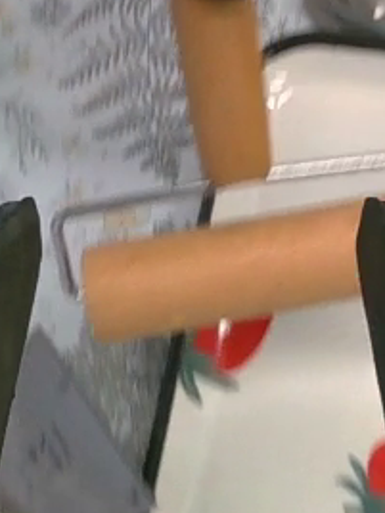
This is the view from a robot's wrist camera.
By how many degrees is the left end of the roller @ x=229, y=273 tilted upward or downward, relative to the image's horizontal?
12° down

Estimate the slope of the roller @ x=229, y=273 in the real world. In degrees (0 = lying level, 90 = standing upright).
8°

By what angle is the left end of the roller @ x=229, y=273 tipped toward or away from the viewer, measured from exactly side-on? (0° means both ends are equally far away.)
0°

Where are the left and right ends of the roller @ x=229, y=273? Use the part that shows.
x=86, y=304 and x=372, y=241

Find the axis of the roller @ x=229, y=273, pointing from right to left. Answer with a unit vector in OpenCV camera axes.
[-0.98, 0.21, 0.05]

